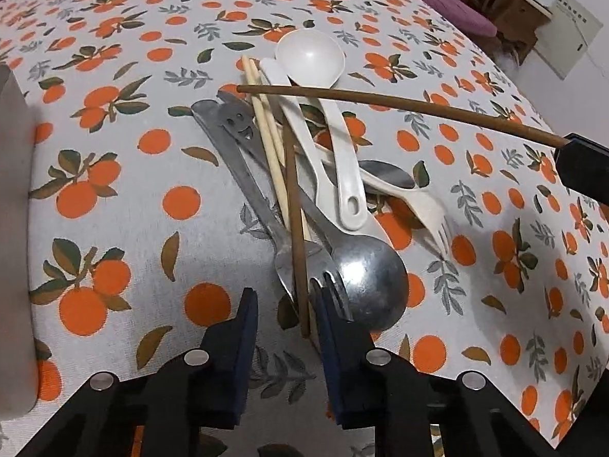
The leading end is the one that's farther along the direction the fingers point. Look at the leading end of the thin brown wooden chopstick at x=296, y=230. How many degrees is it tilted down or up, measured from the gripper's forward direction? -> Up by 50°
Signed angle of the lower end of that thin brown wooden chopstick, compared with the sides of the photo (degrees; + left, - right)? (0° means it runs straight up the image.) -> -5
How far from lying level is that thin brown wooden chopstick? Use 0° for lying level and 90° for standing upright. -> 4°
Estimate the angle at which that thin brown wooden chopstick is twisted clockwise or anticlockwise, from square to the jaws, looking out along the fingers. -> Anticlockwise by 5°
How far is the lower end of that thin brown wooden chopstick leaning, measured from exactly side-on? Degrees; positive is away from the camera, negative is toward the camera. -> -25
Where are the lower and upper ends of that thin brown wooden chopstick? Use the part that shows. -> x=305, y=337 and x=286, y=122
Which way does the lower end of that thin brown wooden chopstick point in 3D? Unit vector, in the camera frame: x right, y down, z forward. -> (0.09, 0.92, -0.38)
